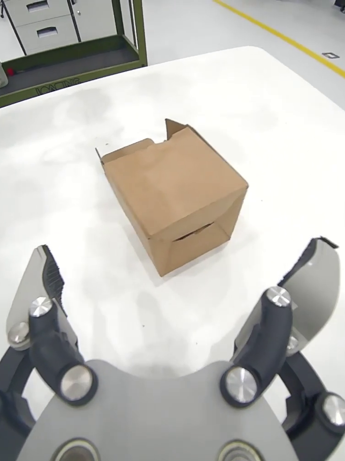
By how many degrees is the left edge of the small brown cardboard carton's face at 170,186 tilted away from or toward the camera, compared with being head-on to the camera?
7° away
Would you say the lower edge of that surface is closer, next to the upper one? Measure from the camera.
yes
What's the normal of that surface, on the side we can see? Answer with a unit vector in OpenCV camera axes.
[-0.09, -0.45, -0.89]
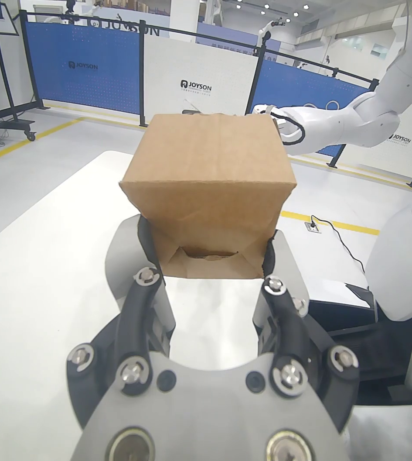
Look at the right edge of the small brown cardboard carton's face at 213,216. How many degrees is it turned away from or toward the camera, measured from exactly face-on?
4° toward
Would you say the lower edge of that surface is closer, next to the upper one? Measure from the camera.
no
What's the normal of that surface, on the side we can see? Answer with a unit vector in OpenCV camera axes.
[-0.07, 0.78, -0.63]
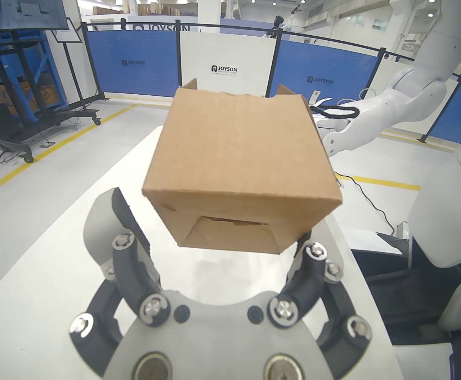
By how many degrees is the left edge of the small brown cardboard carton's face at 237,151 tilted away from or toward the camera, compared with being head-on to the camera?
6° toward
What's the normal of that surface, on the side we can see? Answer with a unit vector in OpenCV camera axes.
[0.04, -0.53, -0.84]
